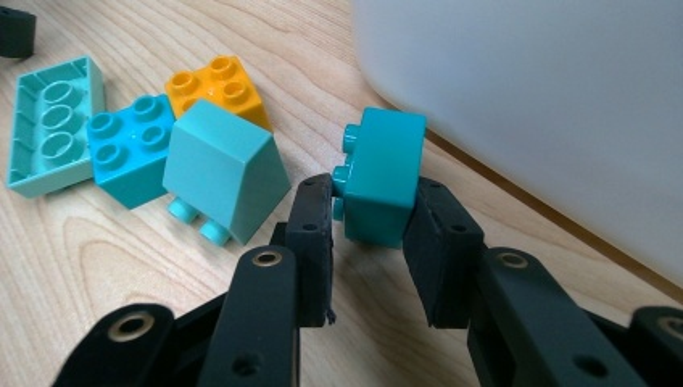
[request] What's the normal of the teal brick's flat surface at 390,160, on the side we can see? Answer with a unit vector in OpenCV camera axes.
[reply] x=-0.01, y=-0.48, z=-0.88
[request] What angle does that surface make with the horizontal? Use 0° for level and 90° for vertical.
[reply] 3°
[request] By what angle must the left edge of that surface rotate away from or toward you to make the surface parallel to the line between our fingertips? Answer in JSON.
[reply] {"turn": "toward", "degrees": 1}
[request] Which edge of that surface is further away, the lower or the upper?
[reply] upper
